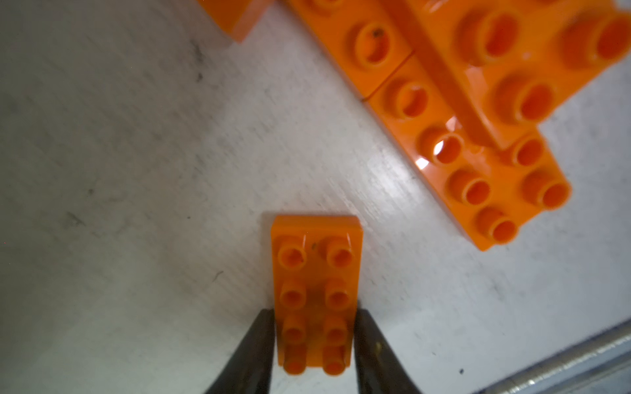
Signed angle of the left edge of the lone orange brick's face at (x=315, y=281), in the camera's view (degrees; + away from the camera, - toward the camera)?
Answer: -1
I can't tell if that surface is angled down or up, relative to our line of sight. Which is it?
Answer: down
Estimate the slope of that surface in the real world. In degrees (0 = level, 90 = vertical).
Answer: 1°
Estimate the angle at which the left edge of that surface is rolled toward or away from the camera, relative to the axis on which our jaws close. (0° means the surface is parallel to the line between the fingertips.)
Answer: 0°
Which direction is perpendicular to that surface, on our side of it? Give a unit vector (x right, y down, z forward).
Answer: (0.02, 0.33, -0.94)
